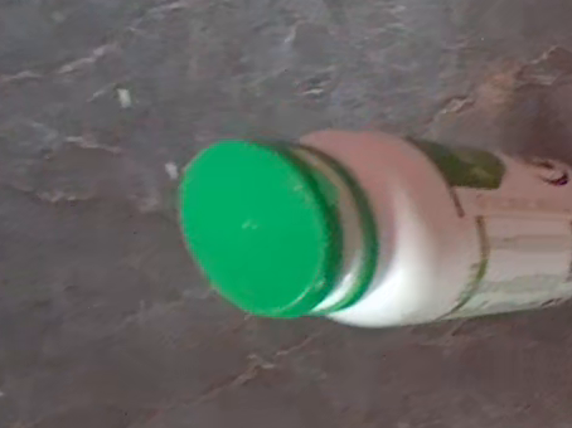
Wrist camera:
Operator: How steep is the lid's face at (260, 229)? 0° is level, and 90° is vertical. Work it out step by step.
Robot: Normal (right, down, forward): (-0.72, 0.07, -0.69)
Up: (-0.76, 0.04, -0.65)
Result: 4 deg
